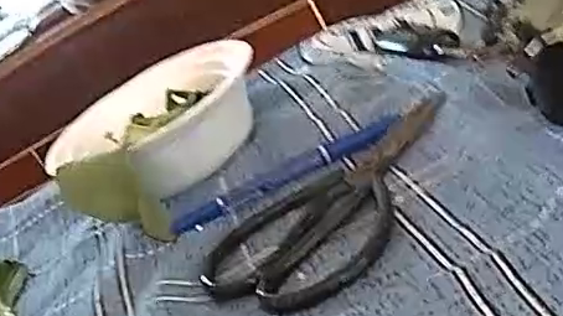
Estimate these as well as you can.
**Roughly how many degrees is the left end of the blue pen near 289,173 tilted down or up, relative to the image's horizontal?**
26° down.

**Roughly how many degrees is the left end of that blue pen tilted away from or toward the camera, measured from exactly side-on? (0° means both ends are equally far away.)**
1° toward.

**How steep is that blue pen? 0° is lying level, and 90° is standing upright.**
1°.

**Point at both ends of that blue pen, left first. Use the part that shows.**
173,230 and 405,119

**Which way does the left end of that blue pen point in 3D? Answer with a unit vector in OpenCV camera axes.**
x=-0.89, y=0.45, z=-0.01

